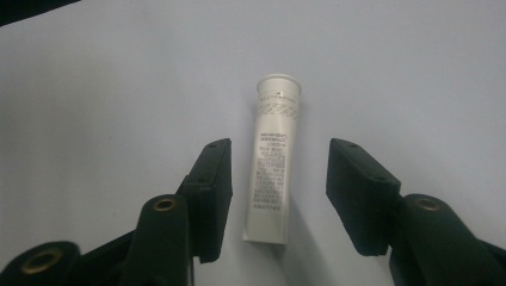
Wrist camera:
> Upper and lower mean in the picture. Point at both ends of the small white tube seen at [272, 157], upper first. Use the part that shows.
[282, 75] and [262, 243]
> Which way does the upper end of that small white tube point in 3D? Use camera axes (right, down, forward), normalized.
(0.14, -0.90, 0.42)
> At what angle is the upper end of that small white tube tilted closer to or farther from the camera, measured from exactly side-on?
24 degrees farther from the camera
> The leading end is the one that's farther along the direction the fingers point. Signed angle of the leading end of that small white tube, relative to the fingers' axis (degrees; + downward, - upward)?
-47
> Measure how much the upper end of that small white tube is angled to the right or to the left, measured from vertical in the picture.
7 degrees to the right
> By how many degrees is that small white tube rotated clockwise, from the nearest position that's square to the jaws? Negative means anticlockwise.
11
